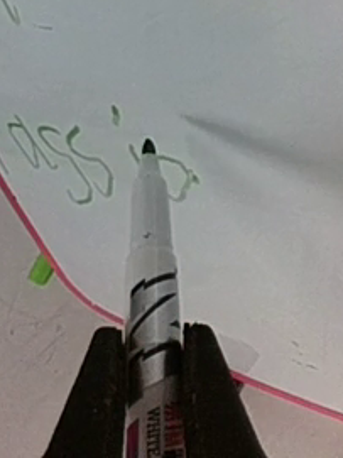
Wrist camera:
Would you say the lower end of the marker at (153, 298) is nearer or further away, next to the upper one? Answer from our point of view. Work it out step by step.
Ends: lower (155, 457); upper (151, 139)
Axis, upper to lower (right, down, forward): x=0.03, y=0.72, z=-0.69
Result: Nearer.

